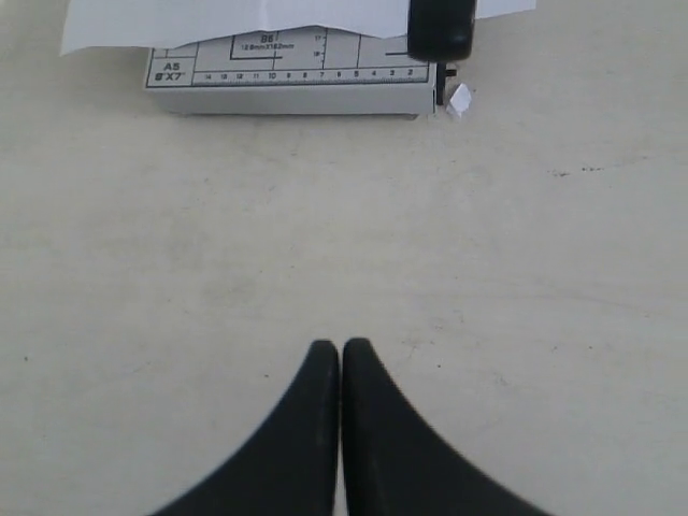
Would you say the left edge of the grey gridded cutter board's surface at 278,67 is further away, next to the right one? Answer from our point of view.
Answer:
yes
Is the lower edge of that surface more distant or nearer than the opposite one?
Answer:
nearer
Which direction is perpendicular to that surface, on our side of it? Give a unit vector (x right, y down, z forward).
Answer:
[-0.19, -0.19, -0.96]
